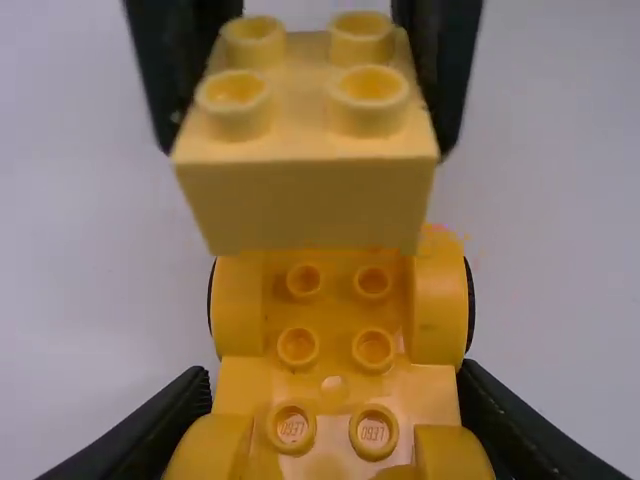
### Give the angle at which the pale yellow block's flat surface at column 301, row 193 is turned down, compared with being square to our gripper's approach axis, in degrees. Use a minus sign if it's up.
23

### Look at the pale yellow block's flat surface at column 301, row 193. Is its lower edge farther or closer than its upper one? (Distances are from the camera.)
farther

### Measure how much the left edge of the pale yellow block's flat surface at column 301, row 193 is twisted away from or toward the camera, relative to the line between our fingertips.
0°

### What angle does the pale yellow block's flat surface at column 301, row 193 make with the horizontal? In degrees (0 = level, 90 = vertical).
83°

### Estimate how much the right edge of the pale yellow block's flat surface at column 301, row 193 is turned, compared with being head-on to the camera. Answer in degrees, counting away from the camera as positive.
-3

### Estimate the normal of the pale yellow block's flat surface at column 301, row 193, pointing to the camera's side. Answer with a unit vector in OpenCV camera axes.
[-0.01, 0.75, -0.67]

